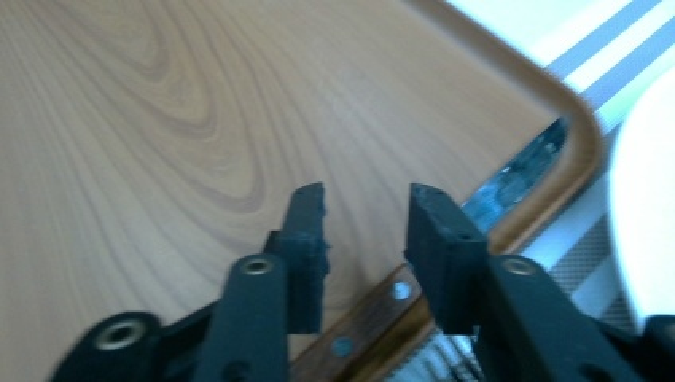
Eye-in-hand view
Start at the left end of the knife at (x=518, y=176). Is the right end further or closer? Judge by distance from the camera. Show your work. Ends: right (x=570, y=124); left (x=472, y=222)
Axis, left to right (right, down, forward): x=0.75, y=-0.61, z=0.26
Result: further
